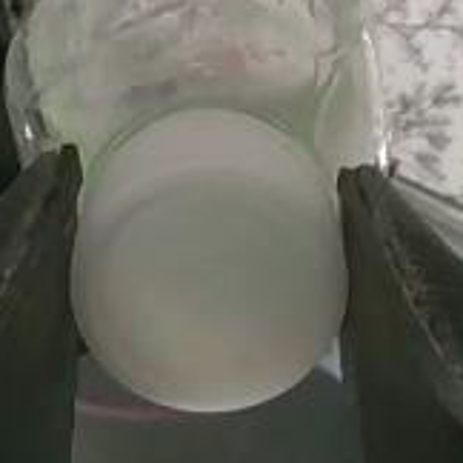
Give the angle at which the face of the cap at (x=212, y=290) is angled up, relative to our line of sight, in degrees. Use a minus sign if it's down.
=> -24
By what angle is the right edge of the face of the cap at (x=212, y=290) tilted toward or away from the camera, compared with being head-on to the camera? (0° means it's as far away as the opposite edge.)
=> 2 degrees away
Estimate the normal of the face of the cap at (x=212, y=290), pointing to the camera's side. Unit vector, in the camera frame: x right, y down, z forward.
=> x=0.04, y=0.36, z=-0.93
